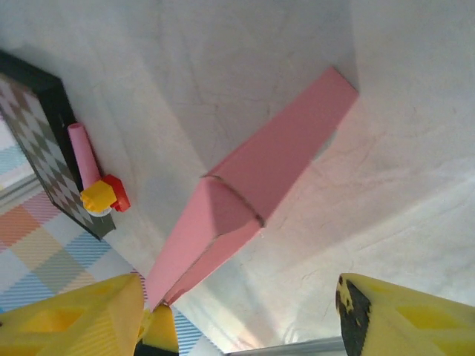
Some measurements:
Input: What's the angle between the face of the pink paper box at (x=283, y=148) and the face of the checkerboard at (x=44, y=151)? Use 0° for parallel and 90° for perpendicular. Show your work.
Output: Normal (right, down, forward): [0.40, -0.47, -0.79]
Other normal: [-0.55, 0.55, -0.63]
Result: 89°
